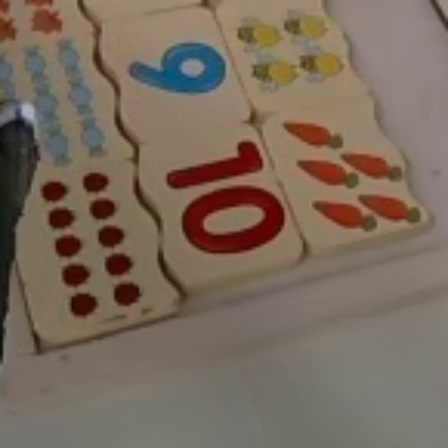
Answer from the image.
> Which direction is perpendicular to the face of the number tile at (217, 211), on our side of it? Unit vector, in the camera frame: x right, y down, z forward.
[0.08, -0.53, -0.84]
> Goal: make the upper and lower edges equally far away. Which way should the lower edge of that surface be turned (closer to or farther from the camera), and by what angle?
Turn it 33° farther from the camera.
